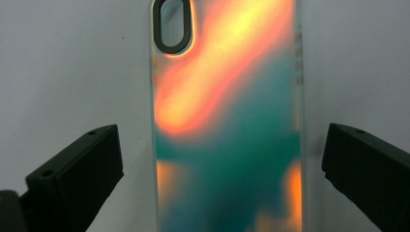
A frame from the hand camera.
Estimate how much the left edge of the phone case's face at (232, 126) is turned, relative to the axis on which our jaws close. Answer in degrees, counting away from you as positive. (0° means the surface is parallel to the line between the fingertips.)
8
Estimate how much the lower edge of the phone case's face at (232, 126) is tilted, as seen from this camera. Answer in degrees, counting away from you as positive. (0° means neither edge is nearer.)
4
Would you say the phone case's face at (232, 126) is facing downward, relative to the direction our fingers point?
no
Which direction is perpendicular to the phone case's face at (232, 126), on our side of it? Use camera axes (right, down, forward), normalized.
x=-0.14, y=0.02, z=-0.99
